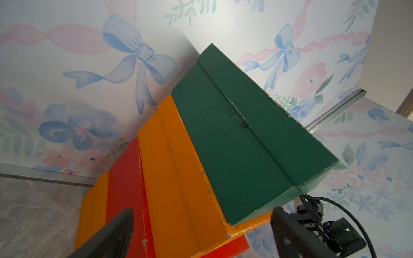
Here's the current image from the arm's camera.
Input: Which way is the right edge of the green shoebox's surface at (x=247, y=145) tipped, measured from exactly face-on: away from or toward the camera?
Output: Toward.
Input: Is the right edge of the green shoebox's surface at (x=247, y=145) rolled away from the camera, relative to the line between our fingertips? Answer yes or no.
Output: No.
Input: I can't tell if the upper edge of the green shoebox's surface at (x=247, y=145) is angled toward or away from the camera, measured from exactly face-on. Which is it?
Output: Away.
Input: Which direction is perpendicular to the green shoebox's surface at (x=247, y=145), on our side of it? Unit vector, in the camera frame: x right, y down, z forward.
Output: [-0.57, -0.32, -0.75]
